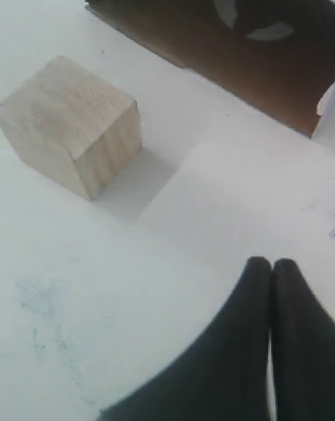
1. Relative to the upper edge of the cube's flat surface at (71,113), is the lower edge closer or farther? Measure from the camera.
closer
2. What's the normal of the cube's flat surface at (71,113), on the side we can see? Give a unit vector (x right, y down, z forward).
[-0.01, -0.45, -0.89]
